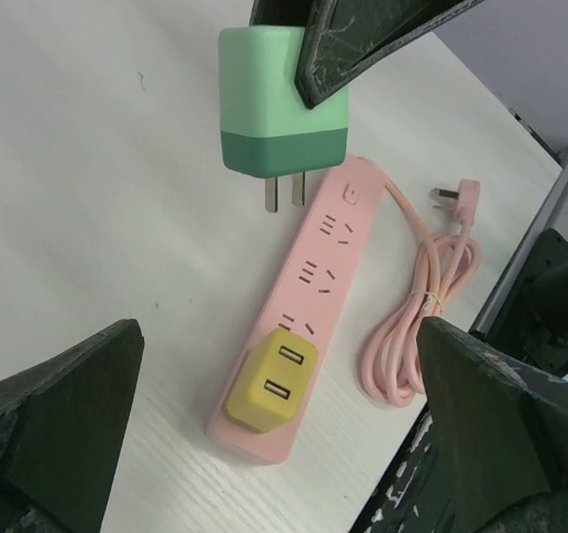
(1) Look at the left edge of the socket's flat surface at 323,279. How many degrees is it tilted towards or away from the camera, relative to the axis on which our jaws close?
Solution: towards by 22 degrees
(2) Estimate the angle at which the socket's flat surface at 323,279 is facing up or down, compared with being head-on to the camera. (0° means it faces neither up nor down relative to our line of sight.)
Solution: up by 27 degrees
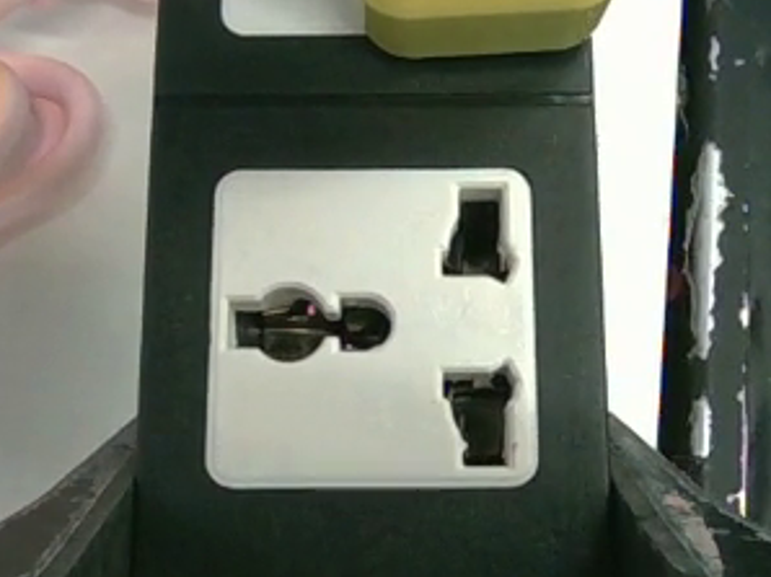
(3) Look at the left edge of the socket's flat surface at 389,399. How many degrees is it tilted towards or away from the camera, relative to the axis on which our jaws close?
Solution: away by 1 degree
